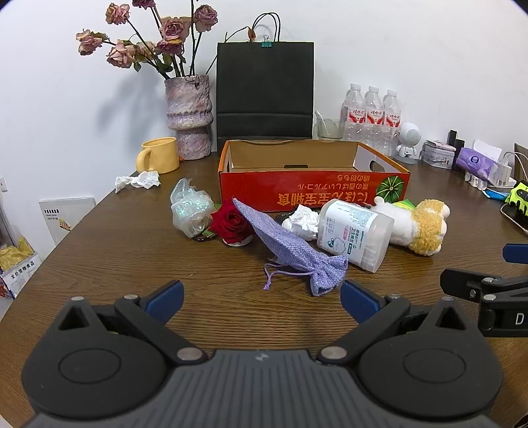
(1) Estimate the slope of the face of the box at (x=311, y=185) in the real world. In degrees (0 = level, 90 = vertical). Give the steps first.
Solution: Normal (right, down, forward): (0.07, 0.49, -0.87)
Up: (0.00, -0.87, -0.49)
Result: 90 degrees
